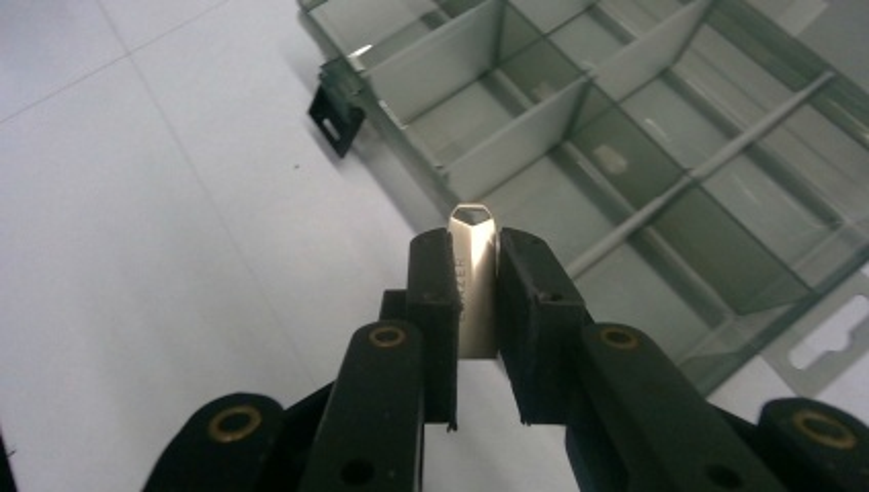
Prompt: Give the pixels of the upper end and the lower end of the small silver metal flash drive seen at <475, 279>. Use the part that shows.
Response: <475, 203> and <476, 357>

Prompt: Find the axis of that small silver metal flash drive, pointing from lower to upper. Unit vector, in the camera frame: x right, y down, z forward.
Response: (-0.01, -1.00, 0.04)

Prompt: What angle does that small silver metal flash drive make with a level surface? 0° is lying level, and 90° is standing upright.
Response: 15 deg.

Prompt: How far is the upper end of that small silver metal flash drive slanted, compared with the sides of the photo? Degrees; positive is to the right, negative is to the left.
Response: -1

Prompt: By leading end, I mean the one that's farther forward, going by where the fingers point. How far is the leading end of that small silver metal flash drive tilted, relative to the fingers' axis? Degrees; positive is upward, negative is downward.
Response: 69

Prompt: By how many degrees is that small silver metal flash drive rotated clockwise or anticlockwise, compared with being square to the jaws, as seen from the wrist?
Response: 1 deg anticlockwise.

